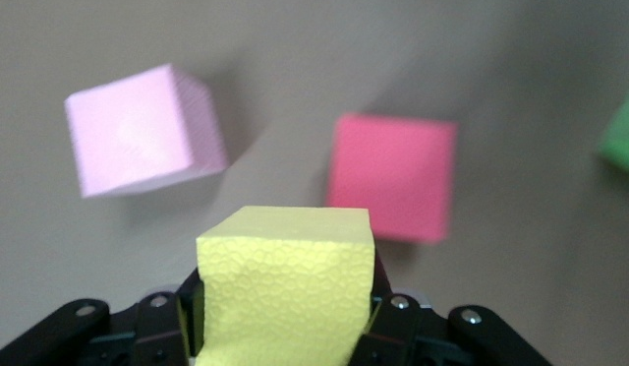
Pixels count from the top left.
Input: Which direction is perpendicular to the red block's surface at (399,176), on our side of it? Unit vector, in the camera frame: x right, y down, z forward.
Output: (-0.08, 0.02, -1.00)
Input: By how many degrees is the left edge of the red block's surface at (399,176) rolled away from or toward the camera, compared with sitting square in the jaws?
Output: away from the camera by 4 degrees
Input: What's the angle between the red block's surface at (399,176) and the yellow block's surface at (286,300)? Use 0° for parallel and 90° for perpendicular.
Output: 6 degrees
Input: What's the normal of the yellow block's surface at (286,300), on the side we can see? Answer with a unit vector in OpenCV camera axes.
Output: (-0.09, 0.12, -0.99)
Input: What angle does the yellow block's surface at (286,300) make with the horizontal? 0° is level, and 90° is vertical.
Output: 6 degrees
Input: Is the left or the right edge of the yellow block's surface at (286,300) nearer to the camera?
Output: the right edge
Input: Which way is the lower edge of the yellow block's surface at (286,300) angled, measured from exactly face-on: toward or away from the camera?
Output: away from the camera
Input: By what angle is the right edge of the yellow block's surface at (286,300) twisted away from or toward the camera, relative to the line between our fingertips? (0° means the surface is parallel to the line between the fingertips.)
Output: toward the camera by 5 degrees
